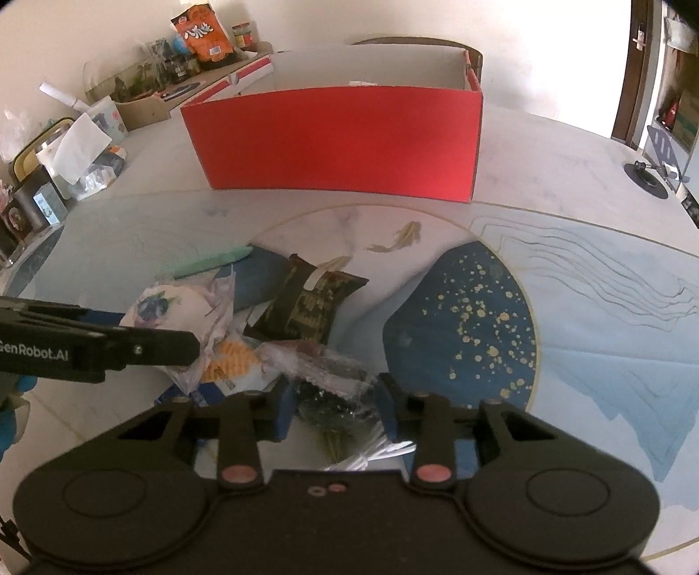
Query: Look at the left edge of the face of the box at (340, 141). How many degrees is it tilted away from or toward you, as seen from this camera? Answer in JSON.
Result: {"direction": "away", "degrees": 17}
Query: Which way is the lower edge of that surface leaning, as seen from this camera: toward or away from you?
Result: Away.
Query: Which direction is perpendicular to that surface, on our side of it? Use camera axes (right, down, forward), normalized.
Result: (-0.25, 0.79, -0.55)
